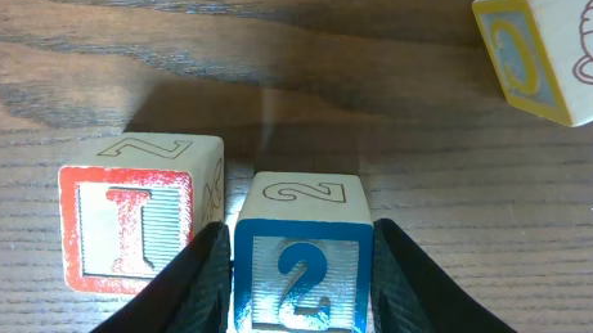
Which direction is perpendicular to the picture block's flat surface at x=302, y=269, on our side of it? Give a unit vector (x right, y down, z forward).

(-0.05, 0.20, -0.98)

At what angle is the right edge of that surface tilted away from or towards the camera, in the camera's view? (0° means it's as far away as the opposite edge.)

3 degrees towards

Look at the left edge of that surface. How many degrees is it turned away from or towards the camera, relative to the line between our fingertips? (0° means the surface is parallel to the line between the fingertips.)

3 degrees away

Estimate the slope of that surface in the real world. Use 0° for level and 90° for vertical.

6 degrees

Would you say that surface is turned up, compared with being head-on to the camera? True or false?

False

